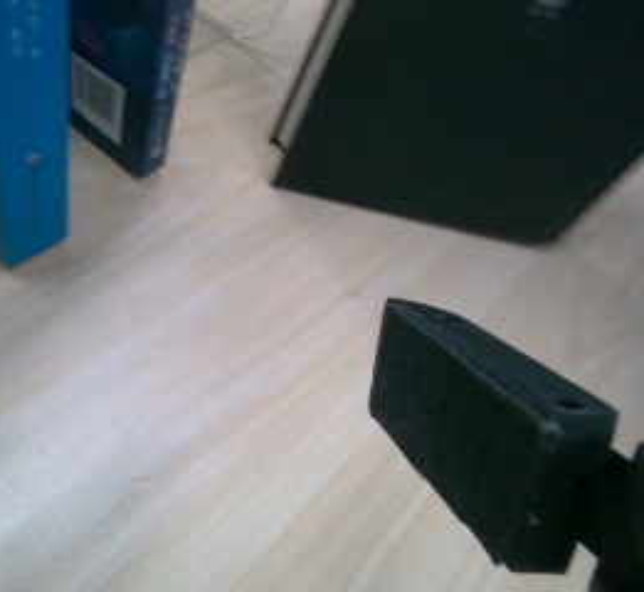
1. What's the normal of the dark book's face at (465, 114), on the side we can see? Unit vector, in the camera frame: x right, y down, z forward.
[0.08, 0.74, -0.67]
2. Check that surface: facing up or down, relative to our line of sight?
down
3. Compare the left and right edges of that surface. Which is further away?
the right edge
